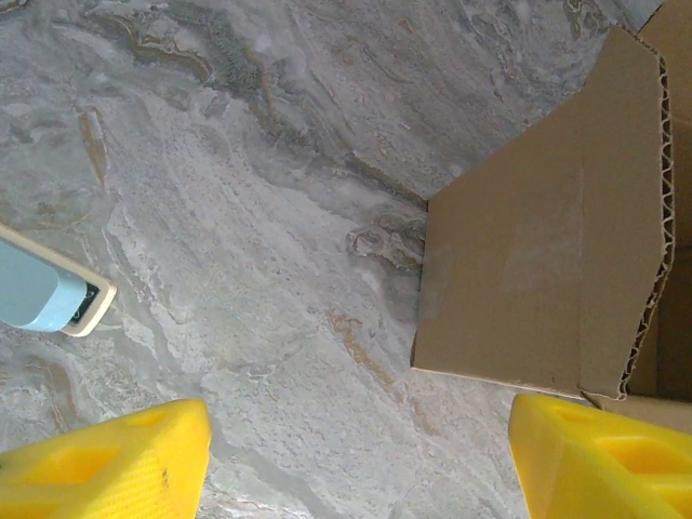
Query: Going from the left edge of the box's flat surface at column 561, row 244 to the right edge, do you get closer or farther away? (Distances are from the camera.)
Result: closer
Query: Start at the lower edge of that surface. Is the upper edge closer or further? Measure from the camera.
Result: further
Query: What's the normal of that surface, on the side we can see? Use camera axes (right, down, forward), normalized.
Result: (-0.98, -0.16, -0.14)
